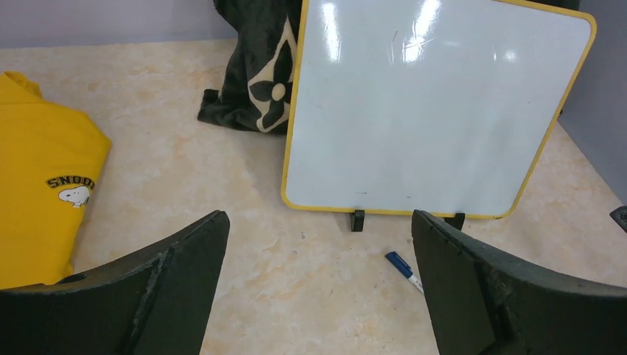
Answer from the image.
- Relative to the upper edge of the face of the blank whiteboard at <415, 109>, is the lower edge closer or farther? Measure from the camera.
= Farther
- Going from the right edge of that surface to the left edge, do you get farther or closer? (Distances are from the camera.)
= Closer
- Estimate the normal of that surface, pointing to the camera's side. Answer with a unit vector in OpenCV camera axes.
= (0.13, 0.43, -0.90)
